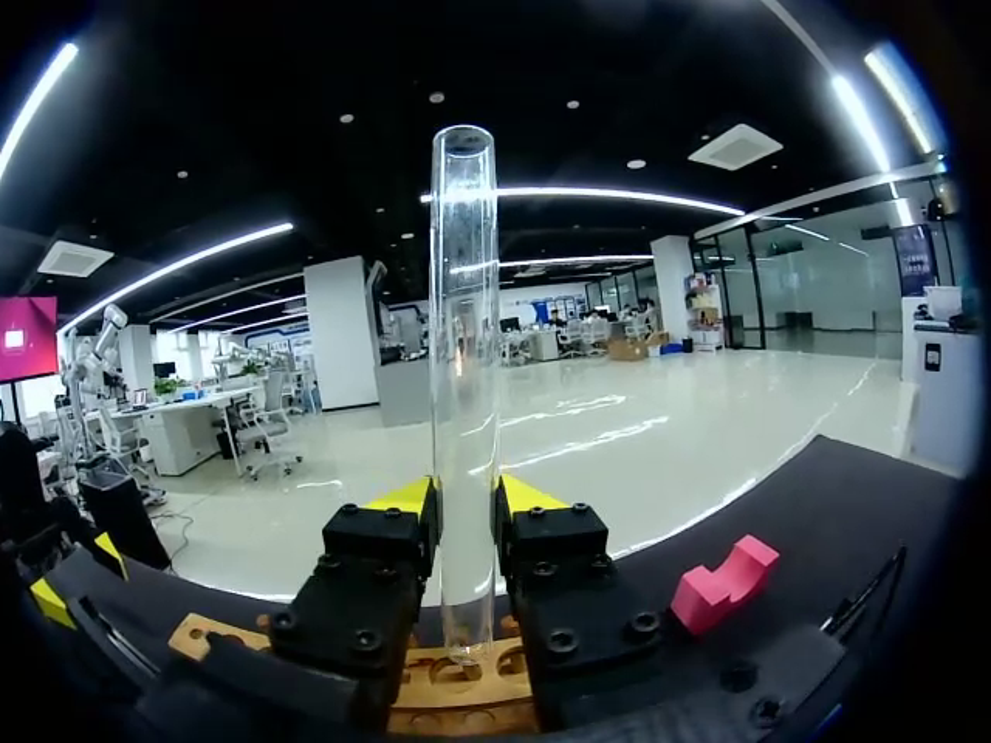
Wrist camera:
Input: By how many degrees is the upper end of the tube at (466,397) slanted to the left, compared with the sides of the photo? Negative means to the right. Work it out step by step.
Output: Ends: upper (467,126); lower (469,664)
Result: 0
